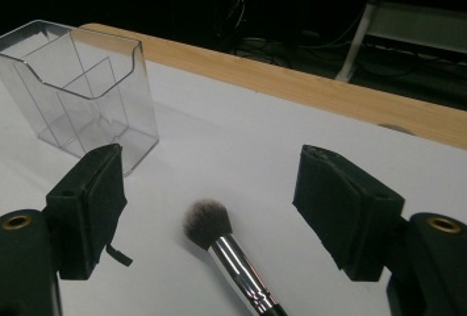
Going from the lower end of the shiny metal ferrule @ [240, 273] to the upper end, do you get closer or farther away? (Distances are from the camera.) farther away
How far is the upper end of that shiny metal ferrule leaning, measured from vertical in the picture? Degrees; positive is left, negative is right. 35
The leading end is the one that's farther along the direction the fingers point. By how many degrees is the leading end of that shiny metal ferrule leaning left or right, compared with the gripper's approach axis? left by 34°
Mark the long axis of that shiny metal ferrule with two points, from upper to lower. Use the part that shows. [217, 239] and [266, 311]
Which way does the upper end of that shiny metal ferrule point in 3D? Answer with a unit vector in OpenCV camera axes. x=-0.58, y=-0.65, z=0.49
